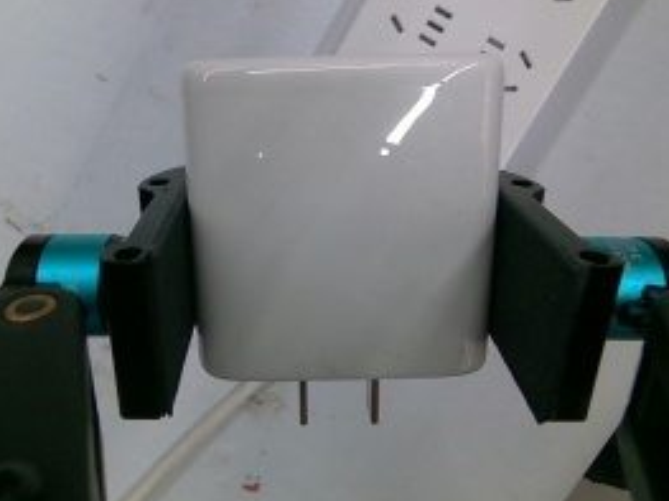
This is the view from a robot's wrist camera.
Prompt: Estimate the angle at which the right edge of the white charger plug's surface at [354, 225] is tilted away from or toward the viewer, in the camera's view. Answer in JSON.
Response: {"direction": "away", "degrees": 6}

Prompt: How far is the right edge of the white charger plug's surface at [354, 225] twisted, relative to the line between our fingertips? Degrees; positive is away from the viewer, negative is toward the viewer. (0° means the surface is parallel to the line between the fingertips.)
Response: -1

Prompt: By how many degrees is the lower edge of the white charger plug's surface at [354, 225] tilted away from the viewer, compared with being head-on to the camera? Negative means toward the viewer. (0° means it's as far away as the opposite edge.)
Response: 13

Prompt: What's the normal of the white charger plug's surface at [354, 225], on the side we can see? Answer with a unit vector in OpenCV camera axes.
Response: (0.07, 0.28, -0.96)

